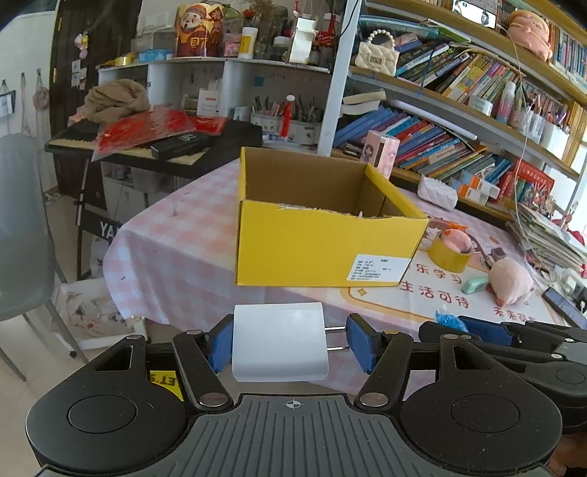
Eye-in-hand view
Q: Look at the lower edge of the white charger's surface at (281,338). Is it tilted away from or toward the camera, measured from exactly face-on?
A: toward
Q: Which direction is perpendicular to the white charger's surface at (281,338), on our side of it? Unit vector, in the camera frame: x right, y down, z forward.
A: [0.02, -0.64, -0.76]
